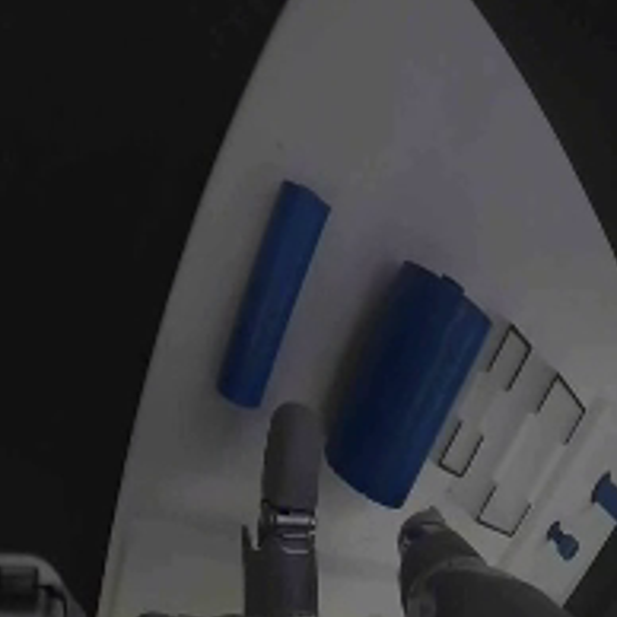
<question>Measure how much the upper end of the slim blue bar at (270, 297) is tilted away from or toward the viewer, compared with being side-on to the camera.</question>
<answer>6° toward the viewer.</answer>
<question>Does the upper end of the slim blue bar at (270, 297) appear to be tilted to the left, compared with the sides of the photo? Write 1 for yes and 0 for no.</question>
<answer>0</answer>
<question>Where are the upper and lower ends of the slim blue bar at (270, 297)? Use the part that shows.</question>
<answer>(309, 190) and (235, 403)</answer>
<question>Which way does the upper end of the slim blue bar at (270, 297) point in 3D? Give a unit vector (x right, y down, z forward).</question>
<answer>[0.41, -0.91, -0.08]</answer>
